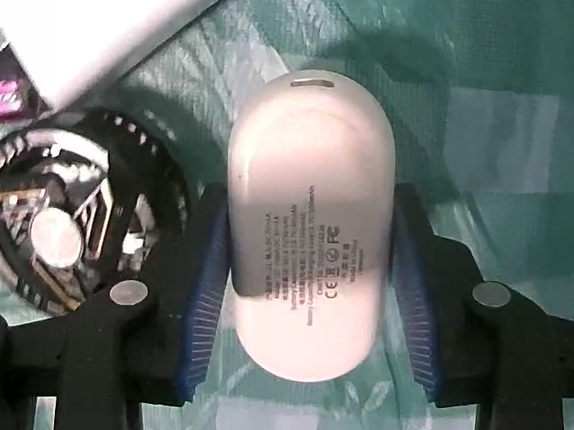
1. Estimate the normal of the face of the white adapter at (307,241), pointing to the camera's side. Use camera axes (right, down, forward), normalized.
x=-0.08, y=0.36, z=-0.93
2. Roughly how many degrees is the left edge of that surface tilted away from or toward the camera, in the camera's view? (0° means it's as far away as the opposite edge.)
3° away
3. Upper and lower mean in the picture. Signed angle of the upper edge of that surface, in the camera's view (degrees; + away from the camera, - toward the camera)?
-24
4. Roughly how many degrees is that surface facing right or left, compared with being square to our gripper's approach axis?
2° left
